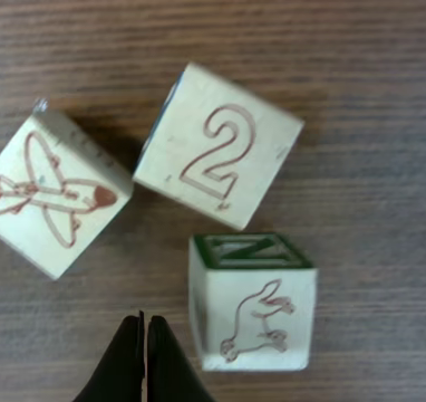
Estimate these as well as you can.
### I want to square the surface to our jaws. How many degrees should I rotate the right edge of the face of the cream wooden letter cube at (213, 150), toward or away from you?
0 degrees

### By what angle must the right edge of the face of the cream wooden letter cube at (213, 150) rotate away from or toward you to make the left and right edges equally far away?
turn it toward me by 10 degrees

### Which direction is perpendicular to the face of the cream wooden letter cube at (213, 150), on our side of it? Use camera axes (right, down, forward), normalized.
[0.17, 0.25, -0.96]

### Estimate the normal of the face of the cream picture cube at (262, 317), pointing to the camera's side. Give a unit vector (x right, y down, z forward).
[0.16, 0.21, -0.96]

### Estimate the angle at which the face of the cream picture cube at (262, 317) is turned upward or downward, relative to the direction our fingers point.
up by 12 degrees

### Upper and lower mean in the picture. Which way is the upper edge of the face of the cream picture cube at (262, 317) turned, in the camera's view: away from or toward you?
toward

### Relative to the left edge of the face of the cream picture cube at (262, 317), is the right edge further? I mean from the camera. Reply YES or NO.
YES

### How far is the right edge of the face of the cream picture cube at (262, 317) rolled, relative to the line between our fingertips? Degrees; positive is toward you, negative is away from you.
1

